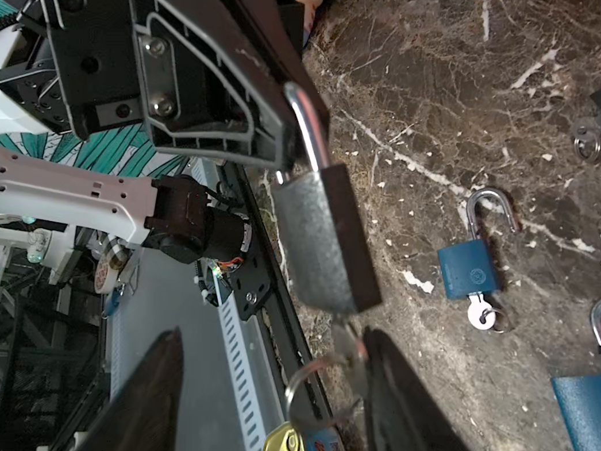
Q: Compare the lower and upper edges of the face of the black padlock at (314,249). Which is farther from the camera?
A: The lower edge.
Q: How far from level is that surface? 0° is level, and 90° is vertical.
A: 28 deg.
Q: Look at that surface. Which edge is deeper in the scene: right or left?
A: The left edge.
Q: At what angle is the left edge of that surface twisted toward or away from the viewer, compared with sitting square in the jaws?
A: 57 deg away from the viewer.
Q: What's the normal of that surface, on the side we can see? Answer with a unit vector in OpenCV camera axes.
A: [-0.79, 0.25, -0.56]
